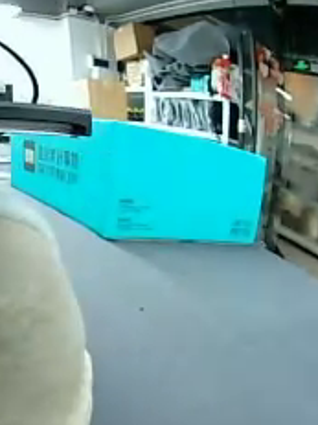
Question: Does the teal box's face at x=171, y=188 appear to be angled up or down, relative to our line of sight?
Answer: down

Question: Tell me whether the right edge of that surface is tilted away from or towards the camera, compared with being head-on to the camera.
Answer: away

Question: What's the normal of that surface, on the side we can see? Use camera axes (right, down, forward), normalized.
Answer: (0.61, 0.26, -0.75)

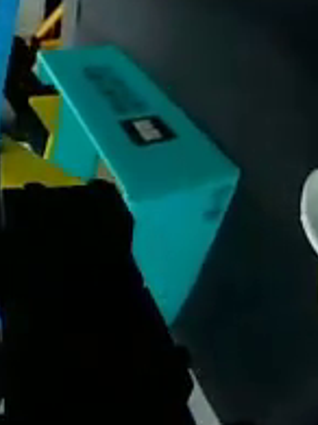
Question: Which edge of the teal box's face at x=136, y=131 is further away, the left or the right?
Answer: right

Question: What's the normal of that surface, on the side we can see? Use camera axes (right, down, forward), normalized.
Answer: (0.17, -0.72, -0.68)

